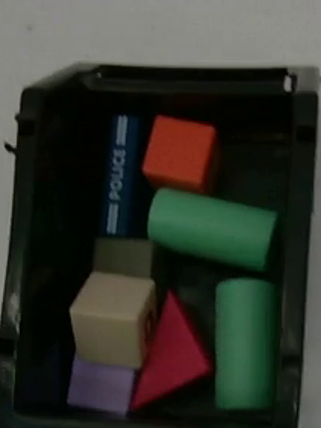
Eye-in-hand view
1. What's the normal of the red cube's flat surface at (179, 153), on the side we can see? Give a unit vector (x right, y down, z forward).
[-0.18, -0.38, -0.91]
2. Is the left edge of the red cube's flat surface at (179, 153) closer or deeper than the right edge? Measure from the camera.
Deeper
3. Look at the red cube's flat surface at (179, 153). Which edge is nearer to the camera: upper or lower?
Lower
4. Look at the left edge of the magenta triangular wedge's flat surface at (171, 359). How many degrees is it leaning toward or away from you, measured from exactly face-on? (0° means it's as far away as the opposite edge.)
Away by 12°
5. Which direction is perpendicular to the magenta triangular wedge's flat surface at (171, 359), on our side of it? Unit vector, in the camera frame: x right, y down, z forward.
[-0.22, -0.30, -0.93]
